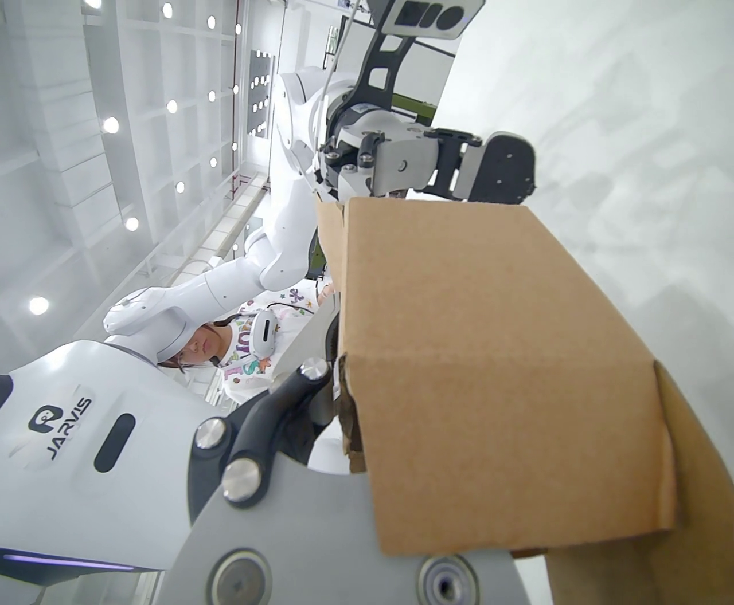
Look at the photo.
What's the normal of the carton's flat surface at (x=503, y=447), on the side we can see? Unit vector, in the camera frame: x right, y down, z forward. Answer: [0.04, -0.30, -0.95]
